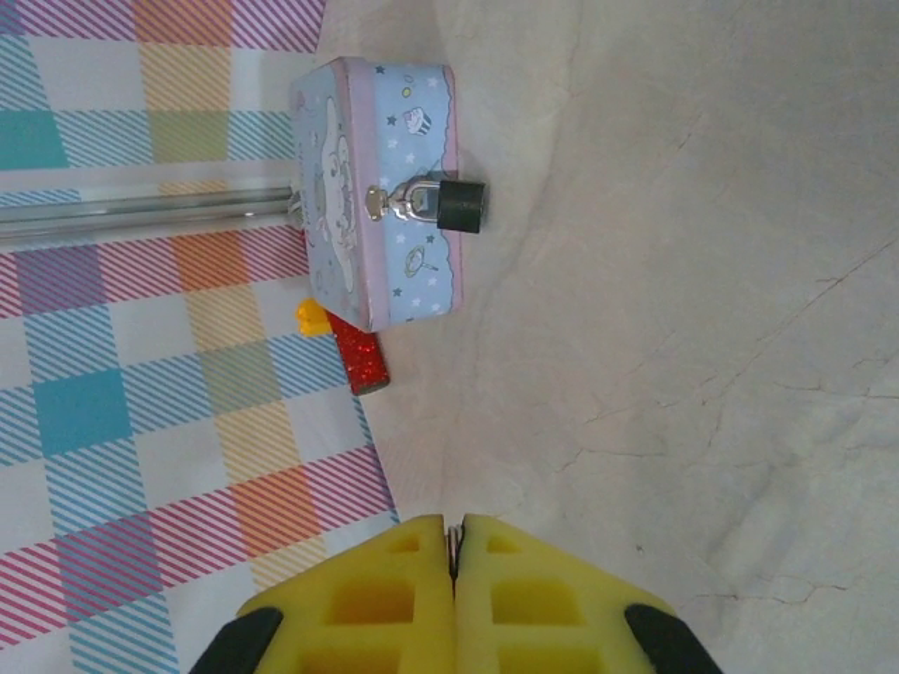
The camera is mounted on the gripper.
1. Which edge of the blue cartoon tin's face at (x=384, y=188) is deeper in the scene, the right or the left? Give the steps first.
Normal (right, down, forward): x=0.53, y=0.23, z=-0.82
Result: right
